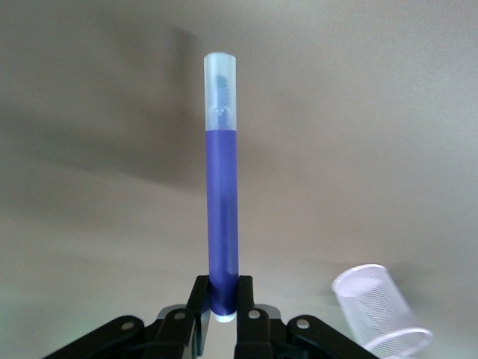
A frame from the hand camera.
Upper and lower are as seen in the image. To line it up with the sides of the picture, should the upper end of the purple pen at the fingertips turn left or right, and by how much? 0°
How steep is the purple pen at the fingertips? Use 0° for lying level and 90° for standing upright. 33°
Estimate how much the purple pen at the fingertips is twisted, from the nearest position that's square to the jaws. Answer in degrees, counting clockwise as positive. 1
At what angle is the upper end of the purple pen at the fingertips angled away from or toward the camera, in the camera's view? 7° toward
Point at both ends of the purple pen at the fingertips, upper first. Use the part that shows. column 222, row 52 and column 222, row 322
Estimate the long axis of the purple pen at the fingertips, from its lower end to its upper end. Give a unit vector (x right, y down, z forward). [0.00, -1.00, -0.08]
